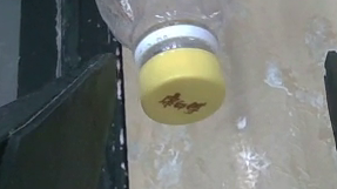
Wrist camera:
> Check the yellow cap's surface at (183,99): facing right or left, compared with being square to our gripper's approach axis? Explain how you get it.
Normal (right, down, forward): x=0.11, y=0.78, z=-0.62
Fingers: x=0.07, y=-0.87, z=0.48
Result: Right.
